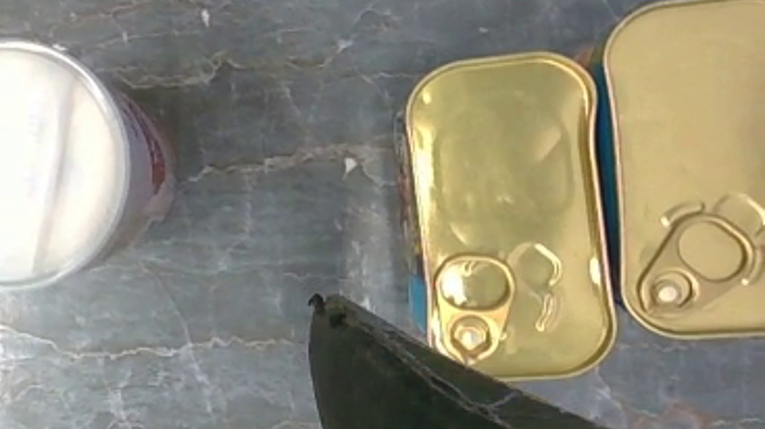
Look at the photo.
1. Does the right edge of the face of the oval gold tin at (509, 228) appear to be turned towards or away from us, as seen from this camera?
Away.
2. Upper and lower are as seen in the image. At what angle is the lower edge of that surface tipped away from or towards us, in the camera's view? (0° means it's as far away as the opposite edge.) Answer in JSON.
{"direction": "away", "degrees": 3}
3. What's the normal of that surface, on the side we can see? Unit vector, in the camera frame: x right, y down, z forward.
x=0.12, y=0.03, z=-0.99
